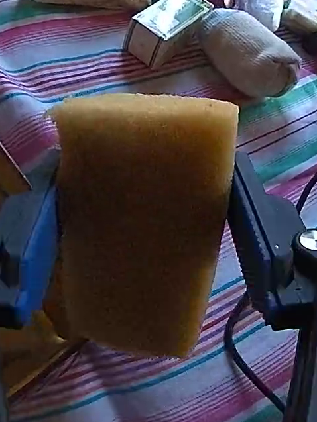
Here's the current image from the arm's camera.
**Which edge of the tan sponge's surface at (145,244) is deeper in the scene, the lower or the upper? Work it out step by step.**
Normal (right, down, forward): (-0.09, 0.40, -0.91)
Result: lower

